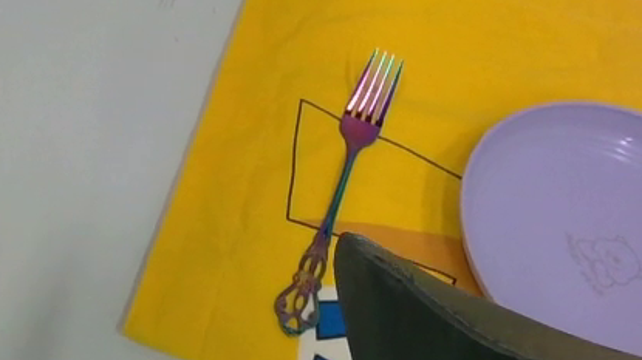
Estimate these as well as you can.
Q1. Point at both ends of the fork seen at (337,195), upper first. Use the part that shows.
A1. (387,53) and (287,334)

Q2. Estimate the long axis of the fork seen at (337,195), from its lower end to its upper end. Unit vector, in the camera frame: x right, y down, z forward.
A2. x=0.29, y=-0.80, z=0.52

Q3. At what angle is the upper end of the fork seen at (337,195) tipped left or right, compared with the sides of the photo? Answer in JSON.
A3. {"direction": "right", "degrees": 19}

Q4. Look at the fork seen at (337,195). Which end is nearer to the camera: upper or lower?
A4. the lower end

